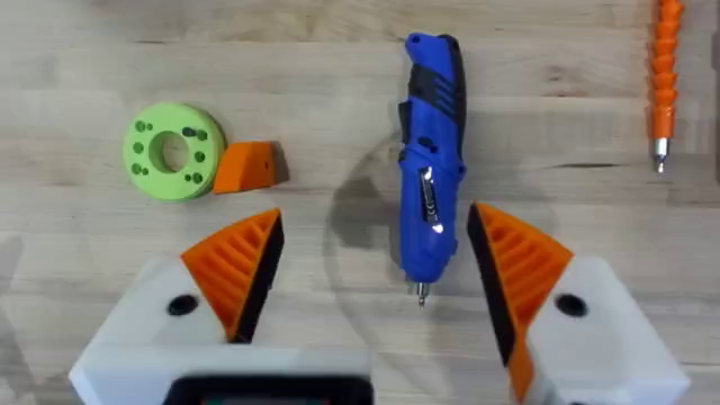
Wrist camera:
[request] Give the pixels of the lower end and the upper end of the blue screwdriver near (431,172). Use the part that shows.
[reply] (421,306) and (442,33)
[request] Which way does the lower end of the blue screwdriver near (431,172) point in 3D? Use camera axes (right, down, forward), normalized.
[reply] [-0.07, 1.00, 0.05]
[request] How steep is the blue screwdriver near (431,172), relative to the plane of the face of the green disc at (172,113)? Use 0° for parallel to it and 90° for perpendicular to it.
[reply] 3 deg
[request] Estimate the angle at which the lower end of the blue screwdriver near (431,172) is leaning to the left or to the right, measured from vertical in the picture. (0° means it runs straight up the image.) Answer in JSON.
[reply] {"direction": "left", "degrees": 4}
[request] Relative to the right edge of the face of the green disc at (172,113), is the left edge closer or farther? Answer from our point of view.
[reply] farther
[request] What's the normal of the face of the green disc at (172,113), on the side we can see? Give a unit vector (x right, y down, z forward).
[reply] [-0.10, 0.10, -0.99]
